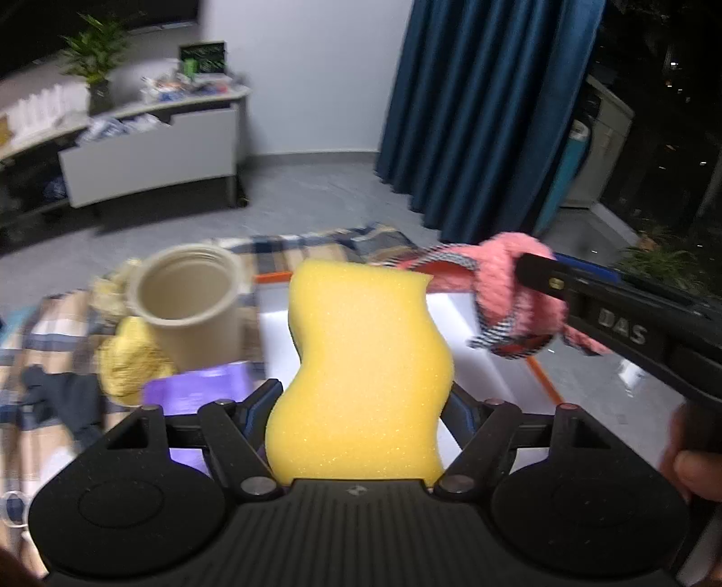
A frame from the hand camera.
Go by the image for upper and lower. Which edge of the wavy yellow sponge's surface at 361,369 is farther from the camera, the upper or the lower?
upper

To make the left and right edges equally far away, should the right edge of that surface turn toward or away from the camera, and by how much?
turn it toward the camera by 4 deg

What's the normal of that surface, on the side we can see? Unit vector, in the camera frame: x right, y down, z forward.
[0.07, -0.60, -0.79]

